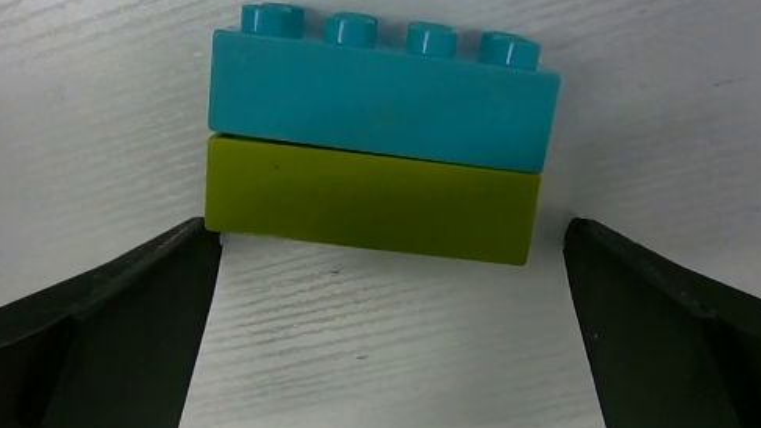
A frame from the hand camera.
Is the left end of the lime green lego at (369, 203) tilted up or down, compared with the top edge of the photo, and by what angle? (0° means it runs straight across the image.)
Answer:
7 degrees up.
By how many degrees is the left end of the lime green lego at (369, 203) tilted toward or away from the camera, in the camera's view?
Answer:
1 degree away.
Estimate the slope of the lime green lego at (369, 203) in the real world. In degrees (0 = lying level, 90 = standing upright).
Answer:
1 degree.
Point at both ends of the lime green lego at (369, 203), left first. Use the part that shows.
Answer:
(202, 181) and (535, 224)
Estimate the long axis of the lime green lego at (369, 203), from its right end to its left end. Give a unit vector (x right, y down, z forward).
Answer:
(-0.99, -0.13, 0.00)
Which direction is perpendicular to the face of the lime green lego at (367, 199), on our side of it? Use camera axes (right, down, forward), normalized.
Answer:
(-0.05, 0.36, -0.93)
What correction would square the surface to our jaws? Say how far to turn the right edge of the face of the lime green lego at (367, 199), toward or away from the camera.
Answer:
Turn it 1 degree away from the camera.
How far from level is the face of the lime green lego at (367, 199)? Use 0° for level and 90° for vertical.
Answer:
0 degrees.
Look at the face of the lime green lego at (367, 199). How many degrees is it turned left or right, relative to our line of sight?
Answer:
4 degrees left.
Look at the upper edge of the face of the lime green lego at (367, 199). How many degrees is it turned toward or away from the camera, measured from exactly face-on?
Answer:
20 degrees toward.
